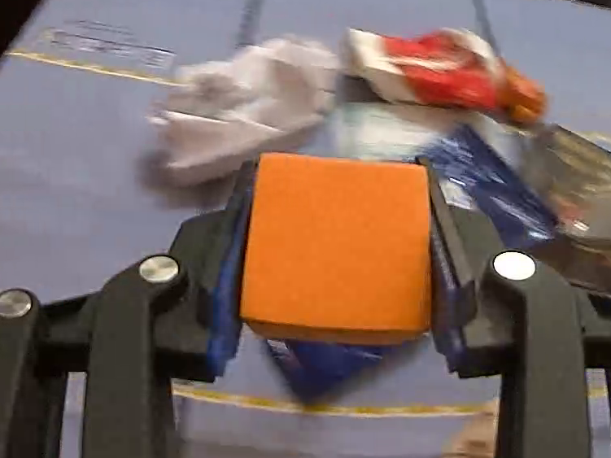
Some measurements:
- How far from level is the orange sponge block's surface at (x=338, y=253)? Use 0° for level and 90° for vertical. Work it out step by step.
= Normal (right, down, forward): (-0.02, -0.34, -0.94)
Up: (0.11, -0.45, -0.88)
Result: 10 degrees.
